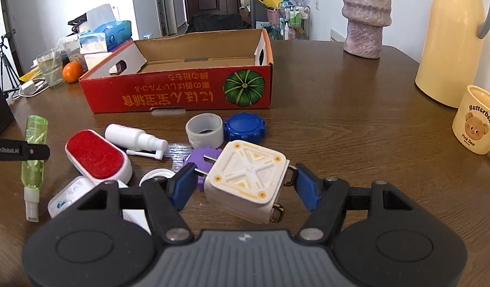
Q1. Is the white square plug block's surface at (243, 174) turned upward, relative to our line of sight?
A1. Yes

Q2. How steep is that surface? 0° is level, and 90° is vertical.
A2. 5 degrees

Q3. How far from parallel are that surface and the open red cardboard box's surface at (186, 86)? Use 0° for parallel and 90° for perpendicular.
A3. 89 degrees

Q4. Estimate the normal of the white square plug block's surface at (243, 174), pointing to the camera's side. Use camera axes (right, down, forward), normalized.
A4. x=0.01, y=-0.70, z=-0.71

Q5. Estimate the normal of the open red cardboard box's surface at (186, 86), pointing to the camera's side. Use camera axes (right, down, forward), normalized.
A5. x=-0.03, y=0.70, z=-0.71

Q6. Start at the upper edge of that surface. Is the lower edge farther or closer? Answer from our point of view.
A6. Farther

